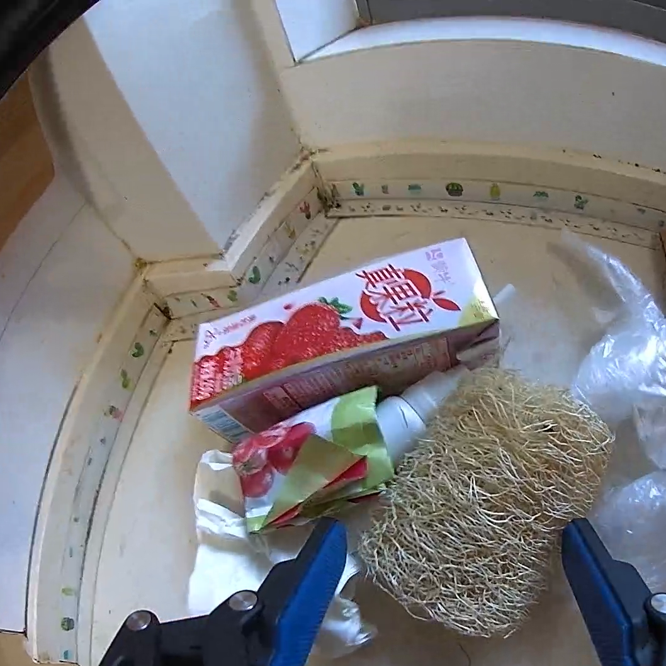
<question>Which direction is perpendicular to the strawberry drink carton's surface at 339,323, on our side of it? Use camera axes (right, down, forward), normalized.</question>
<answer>x=-0.35, y=-0.57, z=-0.74</answer>
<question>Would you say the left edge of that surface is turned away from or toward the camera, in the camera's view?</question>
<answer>Away</answer>
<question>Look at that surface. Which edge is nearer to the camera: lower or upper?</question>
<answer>Lower</answer>
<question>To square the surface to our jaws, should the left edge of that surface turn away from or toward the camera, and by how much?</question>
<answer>Turn it 6° toward the camera</answer>
